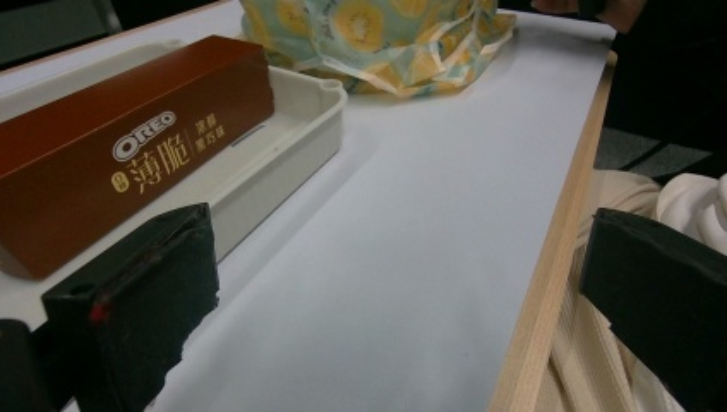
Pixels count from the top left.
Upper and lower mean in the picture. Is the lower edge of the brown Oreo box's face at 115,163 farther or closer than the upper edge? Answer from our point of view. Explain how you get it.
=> Normal (right, down, forward): x=0.87, y=0.31, z=-0.39
Result: Farther.
